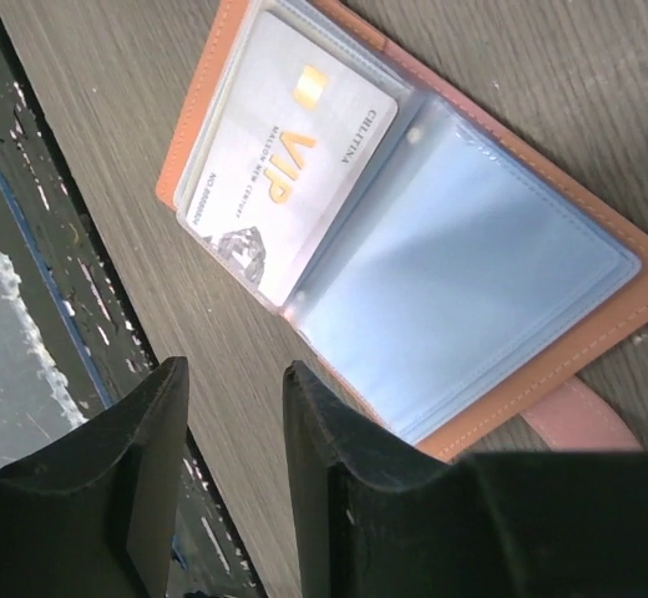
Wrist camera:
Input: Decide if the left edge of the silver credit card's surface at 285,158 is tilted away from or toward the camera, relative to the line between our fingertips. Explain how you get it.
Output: Normal (right, down, forward): [-0.52, 0.35, -0.78]
Line between the fingertips: [0.99, 0.00, 0.15]
Result: away
